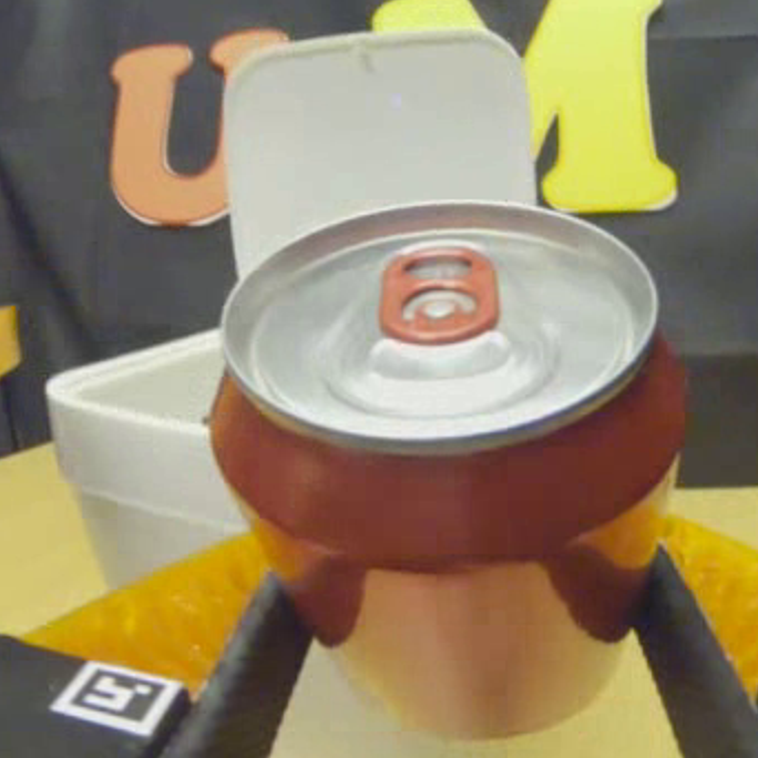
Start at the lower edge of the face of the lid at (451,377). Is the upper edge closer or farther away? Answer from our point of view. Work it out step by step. Normal (right, down, forward): [-0.15, -0.61, -0.77]
Result: Farther away.
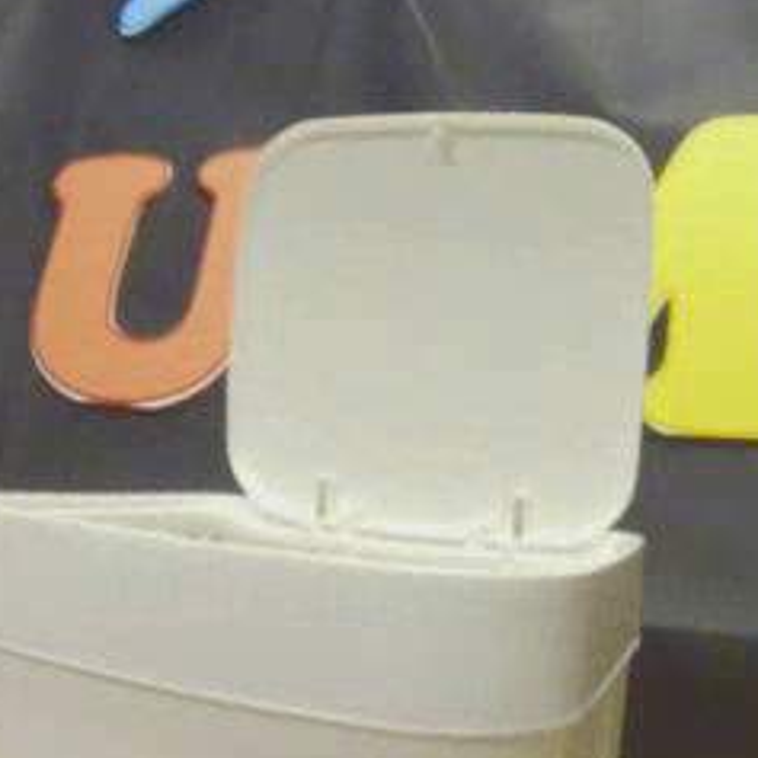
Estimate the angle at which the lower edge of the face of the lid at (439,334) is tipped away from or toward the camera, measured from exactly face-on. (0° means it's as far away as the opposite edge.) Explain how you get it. Normal (right, down, forward): [-0.36, 0.00, -0.93]
Result: 3° toward the camera.
